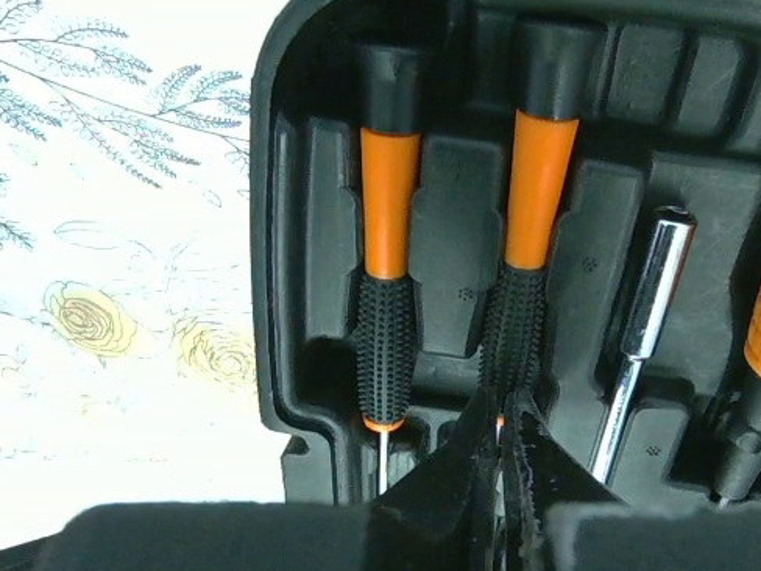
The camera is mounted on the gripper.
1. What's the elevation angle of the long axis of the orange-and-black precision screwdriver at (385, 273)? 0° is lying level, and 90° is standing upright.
1°
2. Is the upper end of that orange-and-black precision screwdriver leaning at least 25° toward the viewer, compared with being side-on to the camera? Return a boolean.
true
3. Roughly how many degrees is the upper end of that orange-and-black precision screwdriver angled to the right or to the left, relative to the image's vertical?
1° right
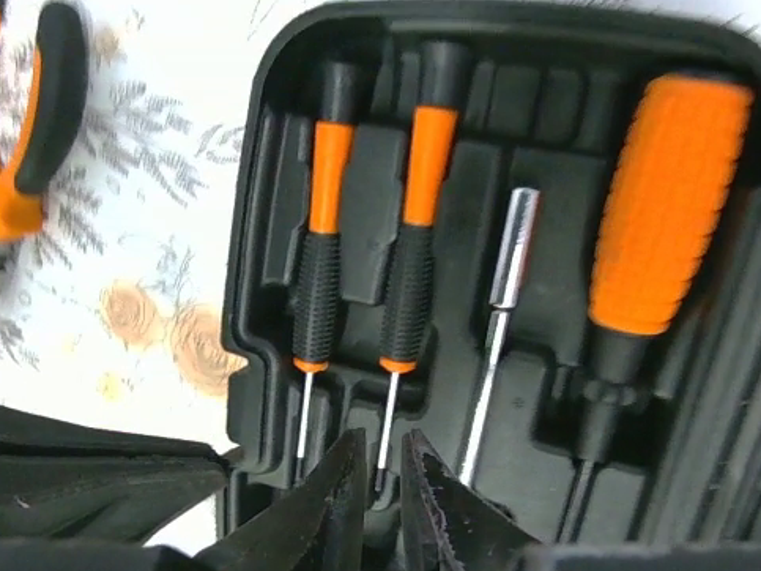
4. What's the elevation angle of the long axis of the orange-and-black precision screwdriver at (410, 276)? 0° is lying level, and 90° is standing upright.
3°
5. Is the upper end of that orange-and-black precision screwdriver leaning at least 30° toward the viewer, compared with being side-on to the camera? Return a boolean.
false
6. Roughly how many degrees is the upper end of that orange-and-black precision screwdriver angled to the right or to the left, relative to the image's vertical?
9° right
